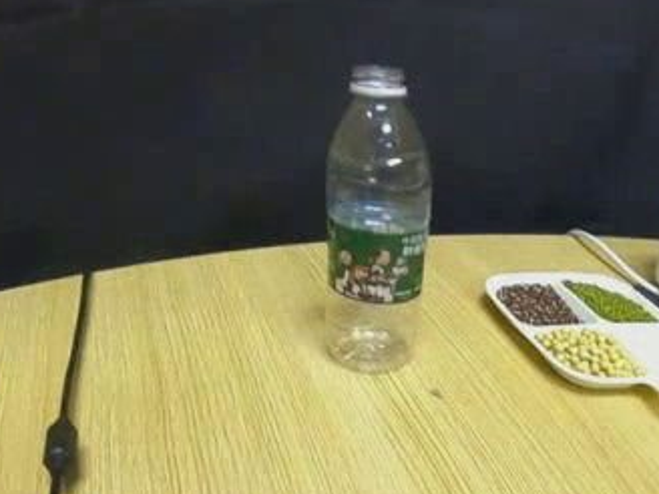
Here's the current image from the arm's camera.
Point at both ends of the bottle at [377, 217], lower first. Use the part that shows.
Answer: [366, 371] and [376, 66]
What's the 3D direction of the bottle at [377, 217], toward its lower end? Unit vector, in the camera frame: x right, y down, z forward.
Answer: (-0.04, 0.97, 0.25)
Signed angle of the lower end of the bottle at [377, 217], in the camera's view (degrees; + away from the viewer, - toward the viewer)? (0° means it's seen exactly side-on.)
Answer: 12
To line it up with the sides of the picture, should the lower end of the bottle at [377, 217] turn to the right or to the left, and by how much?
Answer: turn it to the right by 2 degrees
